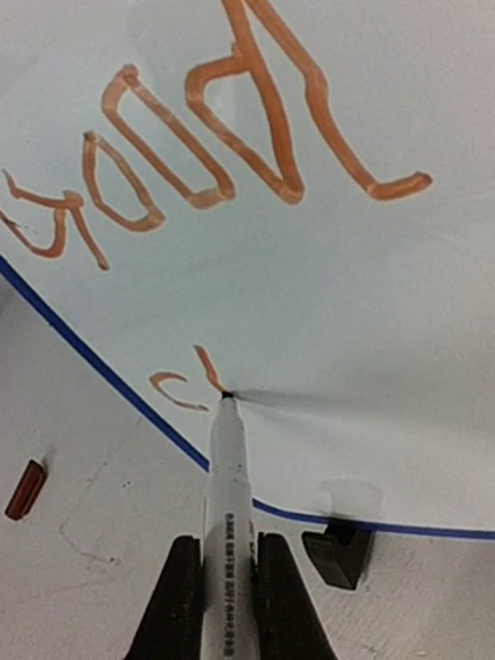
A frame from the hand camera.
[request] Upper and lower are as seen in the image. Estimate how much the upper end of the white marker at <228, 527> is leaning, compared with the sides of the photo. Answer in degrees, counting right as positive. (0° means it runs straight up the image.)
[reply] -1
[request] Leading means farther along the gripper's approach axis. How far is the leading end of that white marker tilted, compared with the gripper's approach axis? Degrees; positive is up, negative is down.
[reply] -6
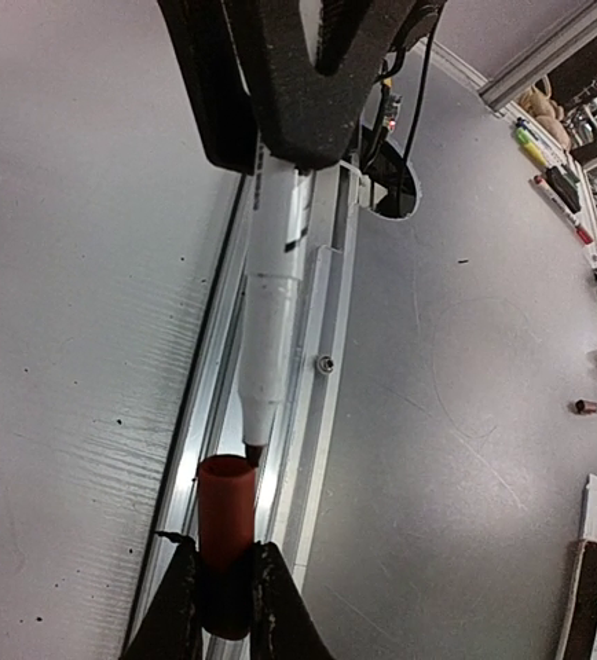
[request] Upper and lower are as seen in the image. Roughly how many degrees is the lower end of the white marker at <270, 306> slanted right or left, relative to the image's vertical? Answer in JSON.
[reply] {"direction": "left", "degrees": 5}
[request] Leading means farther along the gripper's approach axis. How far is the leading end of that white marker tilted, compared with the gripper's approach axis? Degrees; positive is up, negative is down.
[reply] 73
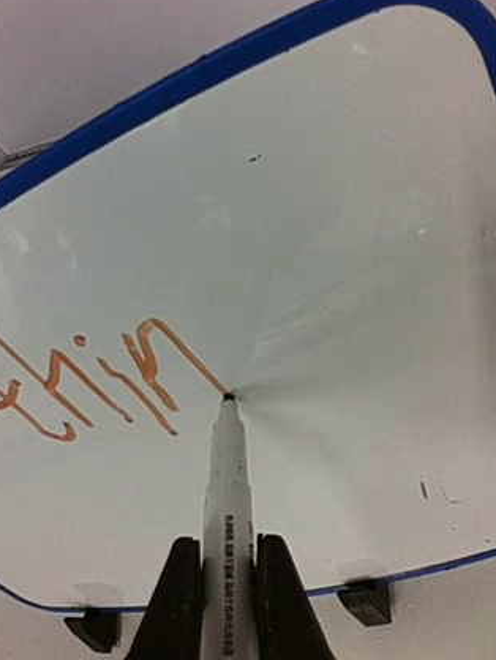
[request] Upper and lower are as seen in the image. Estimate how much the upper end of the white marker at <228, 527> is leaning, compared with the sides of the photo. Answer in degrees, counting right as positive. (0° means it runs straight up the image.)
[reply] 1
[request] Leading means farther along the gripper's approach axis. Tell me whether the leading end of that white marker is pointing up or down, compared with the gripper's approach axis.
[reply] Down.
